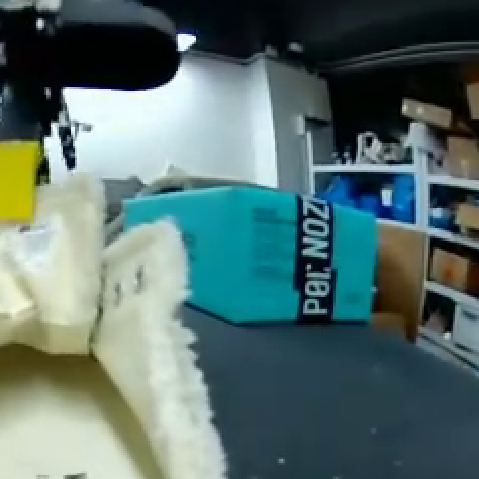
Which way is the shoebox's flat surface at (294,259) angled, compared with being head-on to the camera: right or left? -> right
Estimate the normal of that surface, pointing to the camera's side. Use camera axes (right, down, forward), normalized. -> [0.54, 0.05, -0.84]
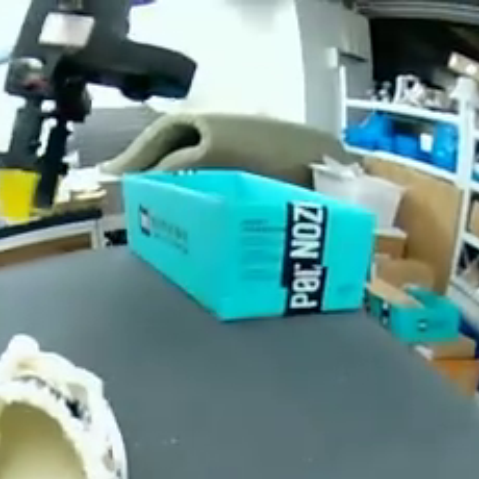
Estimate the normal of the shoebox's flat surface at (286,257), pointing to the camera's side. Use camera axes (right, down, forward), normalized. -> [0.49, 0.23, -0.84]
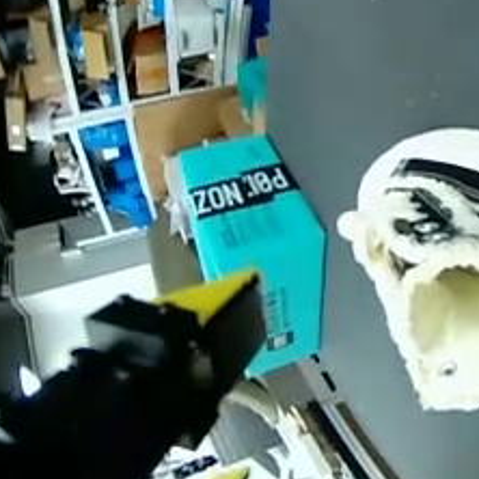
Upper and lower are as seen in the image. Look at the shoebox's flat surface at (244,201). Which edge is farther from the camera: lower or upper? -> upper
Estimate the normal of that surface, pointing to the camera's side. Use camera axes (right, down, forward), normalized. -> [-0.07, -0.63, -0.77]
